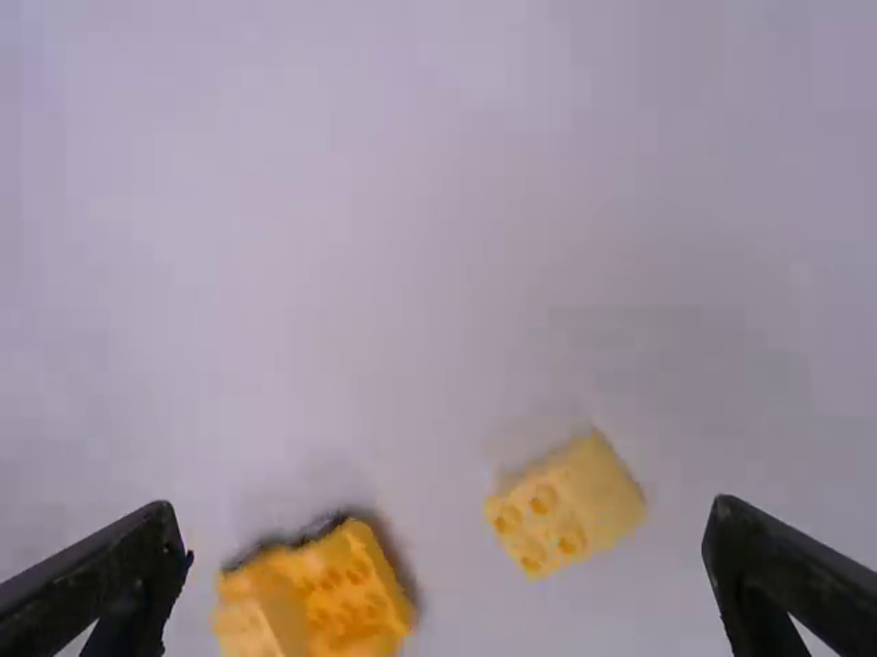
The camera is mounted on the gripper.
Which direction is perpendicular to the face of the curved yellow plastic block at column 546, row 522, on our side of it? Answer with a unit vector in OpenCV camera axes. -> [-0.42, 0.06, -0.91]
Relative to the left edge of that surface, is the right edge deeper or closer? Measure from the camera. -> closer
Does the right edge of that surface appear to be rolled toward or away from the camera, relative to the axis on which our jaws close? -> toward
